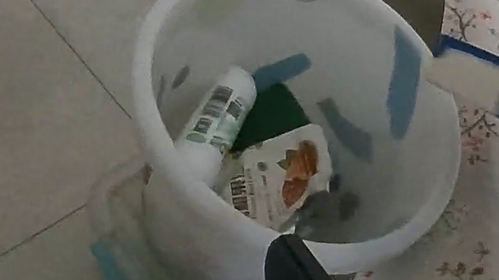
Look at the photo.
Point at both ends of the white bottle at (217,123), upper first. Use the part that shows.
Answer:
(243,69) and (189,176)
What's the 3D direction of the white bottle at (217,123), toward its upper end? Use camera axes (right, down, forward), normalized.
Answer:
(0.33, -0.74, 0.59)
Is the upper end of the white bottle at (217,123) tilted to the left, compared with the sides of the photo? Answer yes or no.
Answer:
no
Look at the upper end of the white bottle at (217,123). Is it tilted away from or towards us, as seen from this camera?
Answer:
away from us
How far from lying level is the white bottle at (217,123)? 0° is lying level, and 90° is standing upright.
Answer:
3 deg
